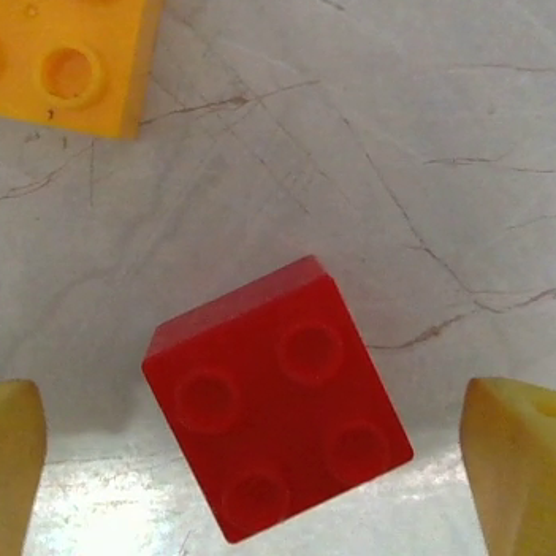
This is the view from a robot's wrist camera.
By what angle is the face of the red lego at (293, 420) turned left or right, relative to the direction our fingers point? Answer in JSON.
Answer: {"direction": "right", "degrees": 4}
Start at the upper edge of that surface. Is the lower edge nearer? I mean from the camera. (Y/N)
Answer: N
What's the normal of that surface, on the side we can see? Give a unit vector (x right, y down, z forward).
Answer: (0.10, 0.14, -0.98)
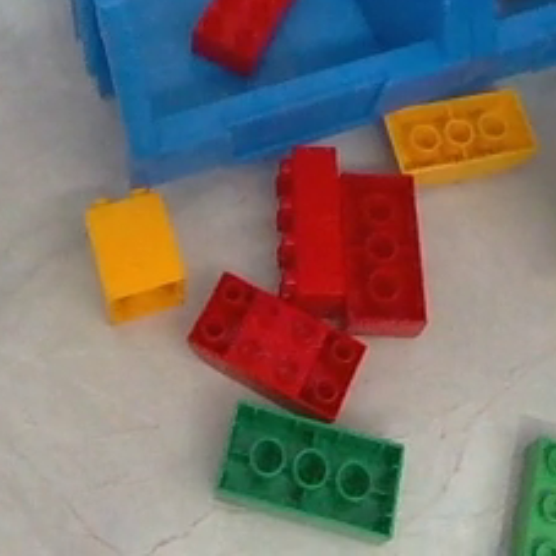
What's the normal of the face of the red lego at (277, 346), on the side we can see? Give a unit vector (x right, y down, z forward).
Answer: (0.02, -0.22, -0.97)
